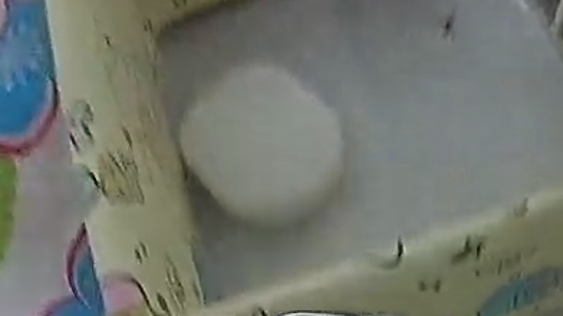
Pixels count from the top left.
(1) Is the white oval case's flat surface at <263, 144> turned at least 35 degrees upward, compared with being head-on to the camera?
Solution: nope
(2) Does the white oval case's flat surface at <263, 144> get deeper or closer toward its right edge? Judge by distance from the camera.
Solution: closer
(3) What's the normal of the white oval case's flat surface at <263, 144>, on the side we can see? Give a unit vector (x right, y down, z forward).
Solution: (-0.19, -0.39, -0.90)
